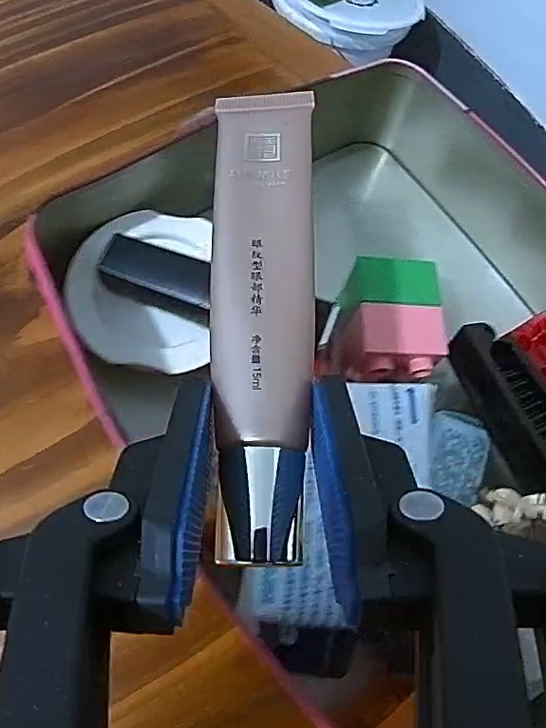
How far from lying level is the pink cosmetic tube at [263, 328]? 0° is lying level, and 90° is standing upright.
0 degrees
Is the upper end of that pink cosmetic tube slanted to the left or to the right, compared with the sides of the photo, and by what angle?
To the right by 1 degree
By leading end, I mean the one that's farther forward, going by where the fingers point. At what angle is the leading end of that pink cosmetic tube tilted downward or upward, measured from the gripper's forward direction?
Upward by 43 degrees
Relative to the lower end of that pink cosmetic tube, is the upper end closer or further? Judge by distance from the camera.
Further
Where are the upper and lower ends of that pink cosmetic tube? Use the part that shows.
[266, 90] and [258, 565]
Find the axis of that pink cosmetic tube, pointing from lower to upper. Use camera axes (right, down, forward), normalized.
(0.01, -0.94, 0.35)
